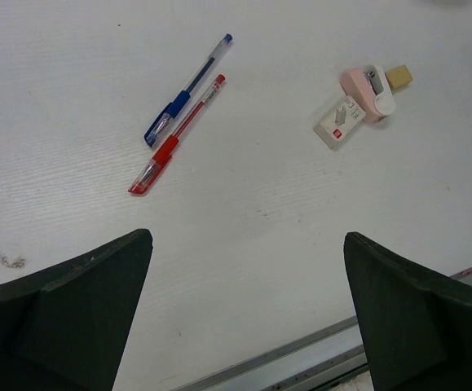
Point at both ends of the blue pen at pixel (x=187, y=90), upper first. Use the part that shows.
(x=230, y=35) and (x=146, y=143)
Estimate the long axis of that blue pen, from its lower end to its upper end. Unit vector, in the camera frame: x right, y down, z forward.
[0.50, -0.82, 0.30]
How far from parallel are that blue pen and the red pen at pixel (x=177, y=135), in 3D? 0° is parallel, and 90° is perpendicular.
1°.
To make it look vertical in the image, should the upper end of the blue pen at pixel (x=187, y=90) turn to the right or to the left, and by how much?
Turn it 38° to the left.
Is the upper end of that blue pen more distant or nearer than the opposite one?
More distant.
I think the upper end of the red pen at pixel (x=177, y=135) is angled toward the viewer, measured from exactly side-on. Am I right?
No.
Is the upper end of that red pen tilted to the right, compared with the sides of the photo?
Yes.
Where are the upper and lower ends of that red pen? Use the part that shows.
(x=222, y=74) and (x=134, y=194)
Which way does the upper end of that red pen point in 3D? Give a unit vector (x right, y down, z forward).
[0.51, -0.82, 0.27]
